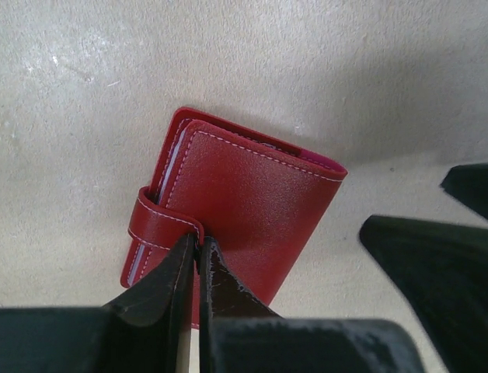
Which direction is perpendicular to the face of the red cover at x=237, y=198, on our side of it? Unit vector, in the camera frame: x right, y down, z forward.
[0.03, 0.44, -0.90]

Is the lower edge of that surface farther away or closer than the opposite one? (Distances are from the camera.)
Farther away

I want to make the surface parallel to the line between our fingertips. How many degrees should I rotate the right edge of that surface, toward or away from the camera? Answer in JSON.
{"turn": "away", "degrees": 3}

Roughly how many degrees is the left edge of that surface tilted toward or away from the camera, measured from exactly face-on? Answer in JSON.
{"direction": "toward", "degrees": 1}

